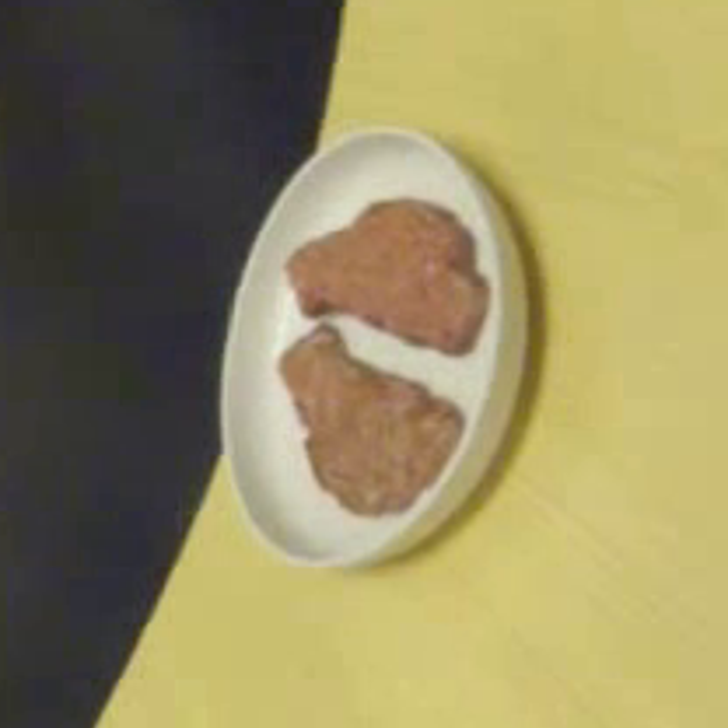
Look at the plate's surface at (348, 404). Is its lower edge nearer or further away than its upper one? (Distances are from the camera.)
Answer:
nearer
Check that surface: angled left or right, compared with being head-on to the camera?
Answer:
left
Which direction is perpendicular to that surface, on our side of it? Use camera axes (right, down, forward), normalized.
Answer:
(-0.77, -0.19, -0.61)
